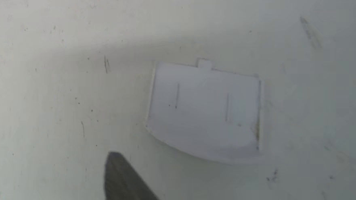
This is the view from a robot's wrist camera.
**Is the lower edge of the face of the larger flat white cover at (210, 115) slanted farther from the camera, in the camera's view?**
No.

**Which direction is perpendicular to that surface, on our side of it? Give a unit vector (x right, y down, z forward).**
(-0.03, -0.29, -0.96)

